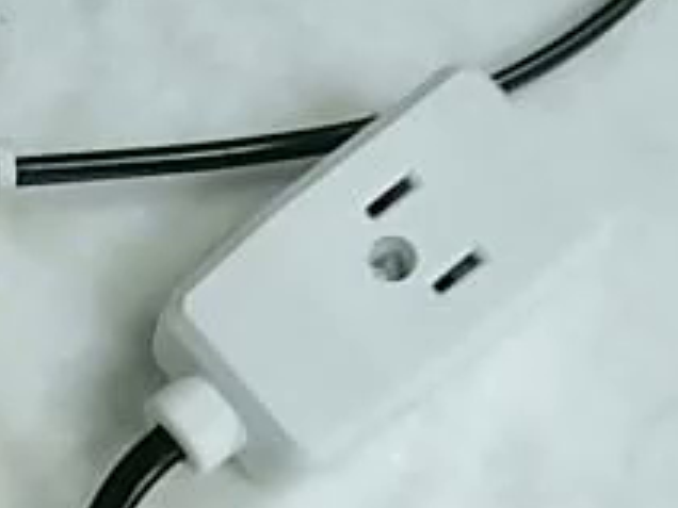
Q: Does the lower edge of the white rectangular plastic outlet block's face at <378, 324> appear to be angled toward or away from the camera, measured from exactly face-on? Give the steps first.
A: Normal (right, down, forward): (0.24, -0.40, -0.88)
Result: Toward
